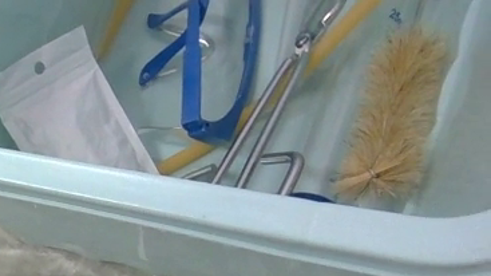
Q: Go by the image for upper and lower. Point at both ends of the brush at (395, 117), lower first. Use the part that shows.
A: (373, 200) and (420, 24)
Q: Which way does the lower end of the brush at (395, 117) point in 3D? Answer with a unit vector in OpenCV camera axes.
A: [-0.19, 0.69, -0.70]
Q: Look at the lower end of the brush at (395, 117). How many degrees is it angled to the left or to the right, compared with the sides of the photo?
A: Left by 15 degrees
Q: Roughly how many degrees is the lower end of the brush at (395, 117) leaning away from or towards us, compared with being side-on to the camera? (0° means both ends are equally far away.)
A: Towards by 48 degrees
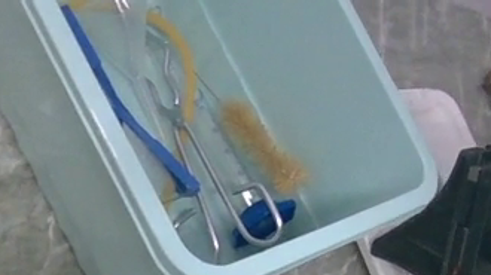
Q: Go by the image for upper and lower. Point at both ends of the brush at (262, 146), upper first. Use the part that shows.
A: (224, 102) and (298, 189)
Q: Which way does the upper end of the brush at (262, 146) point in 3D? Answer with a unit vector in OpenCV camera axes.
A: [-0.58, -0.64, 0.51]
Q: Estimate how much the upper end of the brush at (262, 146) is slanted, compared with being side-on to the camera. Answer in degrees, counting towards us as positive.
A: -29
